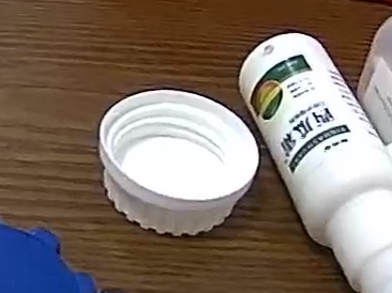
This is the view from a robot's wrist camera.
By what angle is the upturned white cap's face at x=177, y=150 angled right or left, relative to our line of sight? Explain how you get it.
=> Normal (right, down, forward): x=0.14, y=-0.62, z=-0.77
Result: Right by 9 degrees.
